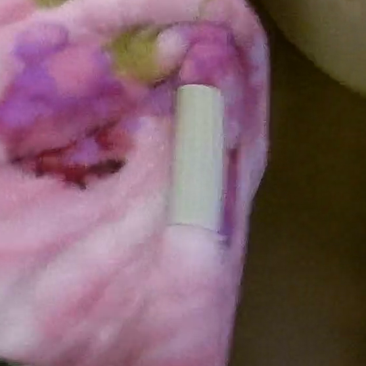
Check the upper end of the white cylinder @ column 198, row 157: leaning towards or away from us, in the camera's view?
away

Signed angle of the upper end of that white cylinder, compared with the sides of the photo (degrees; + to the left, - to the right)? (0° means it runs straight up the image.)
-1

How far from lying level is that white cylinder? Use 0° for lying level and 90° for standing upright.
1°

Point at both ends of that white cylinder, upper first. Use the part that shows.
column 197, row 84 and column 195, row 230

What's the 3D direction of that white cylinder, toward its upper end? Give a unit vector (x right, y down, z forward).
(0.08, -0.97, 0.23)

